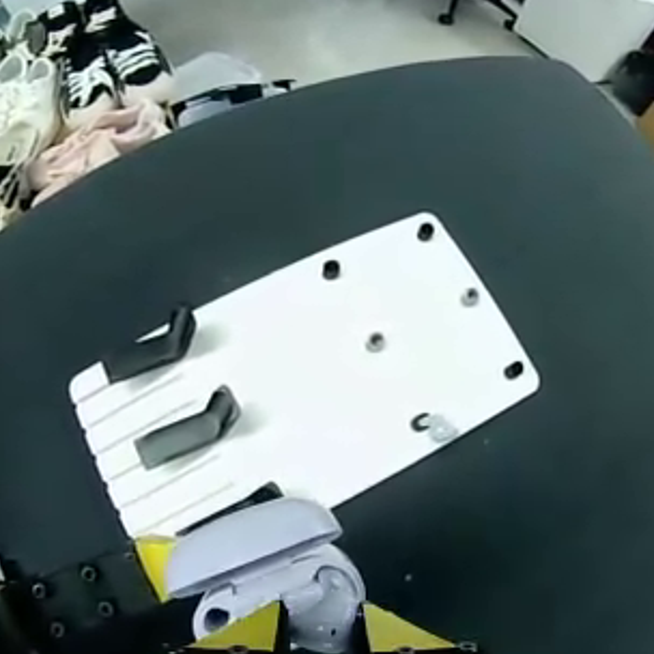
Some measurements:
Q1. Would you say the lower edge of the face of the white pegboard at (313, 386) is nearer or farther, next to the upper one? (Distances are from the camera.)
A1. Nearer

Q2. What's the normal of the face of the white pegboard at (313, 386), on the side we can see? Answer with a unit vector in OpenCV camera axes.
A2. (0.06, -0.37, -0.93)

